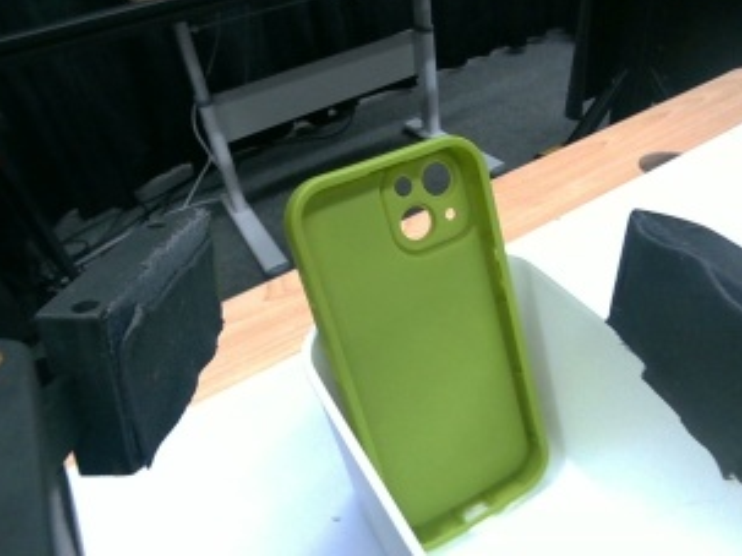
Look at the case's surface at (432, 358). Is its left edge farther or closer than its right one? closer
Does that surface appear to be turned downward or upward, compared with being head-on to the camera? down
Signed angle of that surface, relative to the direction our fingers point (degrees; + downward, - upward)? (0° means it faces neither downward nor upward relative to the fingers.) -8
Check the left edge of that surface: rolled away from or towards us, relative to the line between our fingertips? towards
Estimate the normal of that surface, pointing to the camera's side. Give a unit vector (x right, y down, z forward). (0.35, 0.18, -0.92)
